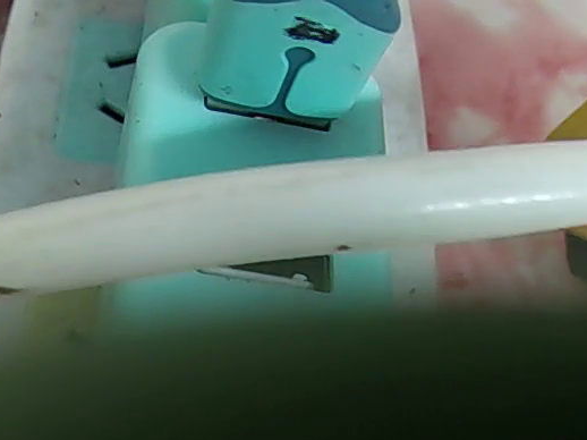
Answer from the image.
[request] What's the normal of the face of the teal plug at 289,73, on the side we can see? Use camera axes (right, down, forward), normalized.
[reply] [0.02, 0.73, -0.69]
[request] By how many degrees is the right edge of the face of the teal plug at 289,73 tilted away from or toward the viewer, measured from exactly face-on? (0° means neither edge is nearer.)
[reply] away by 2°
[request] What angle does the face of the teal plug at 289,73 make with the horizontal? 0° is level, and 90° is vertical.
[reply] 75°
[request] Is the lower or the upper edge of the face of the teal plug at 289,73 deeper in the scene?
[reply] lower
